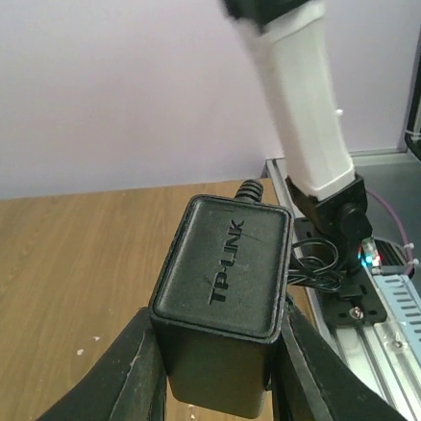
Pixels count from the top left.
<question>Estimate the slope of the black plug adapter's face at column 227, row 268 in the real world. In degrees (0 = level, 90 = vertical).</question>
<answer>15°.</answer>
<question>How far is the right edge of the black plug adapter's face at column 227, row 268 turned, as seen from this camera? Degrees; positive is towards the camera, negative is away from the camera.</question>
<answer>1</answer>
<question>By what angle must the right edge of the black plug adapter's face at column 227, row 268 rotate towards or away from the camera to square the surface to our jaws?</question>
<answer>Turn it 1° away from the camera.</answer>
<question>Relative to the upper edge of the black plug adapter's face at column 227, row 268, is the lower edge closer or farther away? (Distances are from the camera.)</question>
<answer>Closer.</answer>
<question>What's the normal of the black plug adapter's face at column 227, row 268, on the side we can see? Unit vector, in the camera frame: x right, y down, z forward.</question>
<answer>(-0.04, -0.64, -0.76)</answer>
